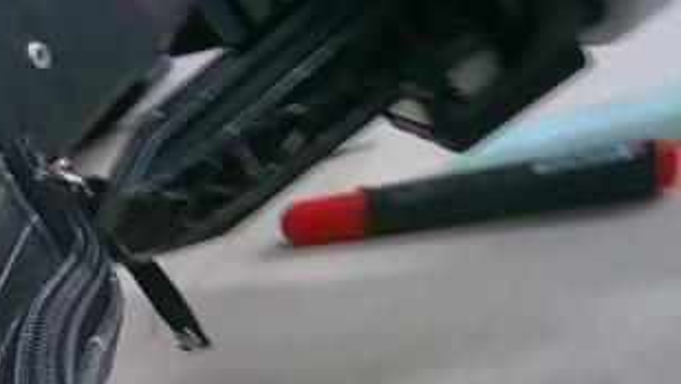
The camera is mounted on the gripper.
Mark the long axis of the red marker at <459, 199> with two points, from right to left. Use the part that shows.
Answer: <679, 163> and <280, 227>
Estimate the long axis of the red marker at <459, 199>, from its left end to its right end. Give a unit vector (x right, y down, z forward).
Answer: [0.95, -0.12, -0.29]
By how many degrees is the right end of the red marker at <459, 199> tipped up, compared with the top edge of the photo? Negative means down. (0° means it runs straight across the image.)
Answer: 9
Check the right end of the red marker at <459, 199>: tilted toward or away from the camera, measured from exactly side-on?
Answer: toward
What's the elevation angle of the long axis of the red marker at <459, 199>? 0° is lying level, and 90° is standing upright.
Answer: 0 deg
